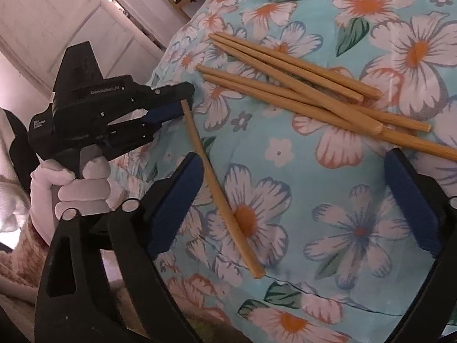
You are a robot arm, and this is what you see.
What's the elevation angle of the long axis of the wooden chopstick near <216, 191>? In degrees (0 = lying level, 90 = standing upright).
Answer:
2°
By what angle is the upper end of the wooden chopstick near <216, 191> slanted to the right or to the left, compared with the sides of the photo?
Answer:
left by 24°
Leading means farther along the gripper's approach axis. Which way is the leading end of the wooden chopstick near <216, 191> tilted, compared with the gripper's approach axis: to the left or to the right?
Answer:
left
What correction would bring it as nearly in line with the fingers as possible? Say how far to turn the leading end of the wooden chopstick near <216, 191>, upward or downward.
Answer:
turn it down by 18°
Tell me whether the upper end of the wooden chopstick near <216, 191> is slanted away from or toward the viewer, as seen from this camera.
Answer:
away
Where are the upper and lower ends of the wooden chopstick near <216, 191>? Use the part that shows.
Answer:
<183, 100> and <261, 277>
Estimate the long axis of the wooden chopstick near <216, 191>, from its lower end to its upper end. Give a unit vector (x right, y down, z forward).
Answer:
[-0.33, -0.69, 0.64]
